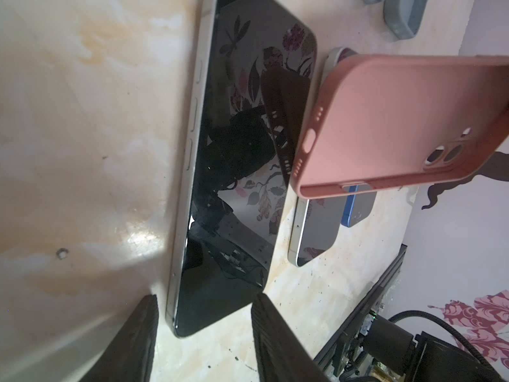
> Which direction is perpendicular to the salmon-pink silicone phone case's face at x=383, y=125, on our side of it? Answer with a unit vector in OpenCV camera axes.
x=0.40, y=0.66, z=-0.64
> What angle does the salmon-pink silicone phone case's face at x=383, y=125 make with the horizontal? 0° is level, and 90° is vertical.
31°
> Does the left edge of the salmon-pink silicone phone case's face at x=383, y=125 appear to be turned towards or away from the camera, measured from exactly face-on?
towards
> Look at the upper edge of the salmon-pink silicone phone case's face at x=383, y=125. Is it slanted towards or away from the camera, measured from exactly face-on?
towards
